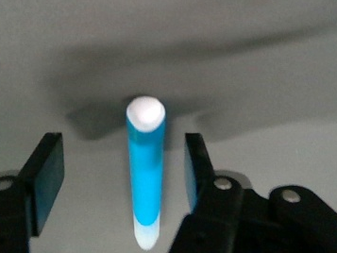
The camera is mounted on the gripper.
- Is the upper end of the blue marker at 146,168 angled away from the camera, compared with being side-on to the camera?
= no
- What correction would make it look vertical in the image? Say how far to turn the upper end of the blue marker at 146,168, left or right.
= turn it 1 degree right
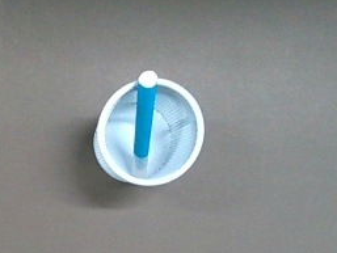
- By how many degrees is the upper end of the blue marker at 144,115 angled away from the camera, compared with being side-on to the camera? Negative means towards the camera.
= -51
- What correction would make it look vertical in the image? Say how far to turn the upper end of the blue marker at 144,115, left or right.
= turn it 5 degrees left
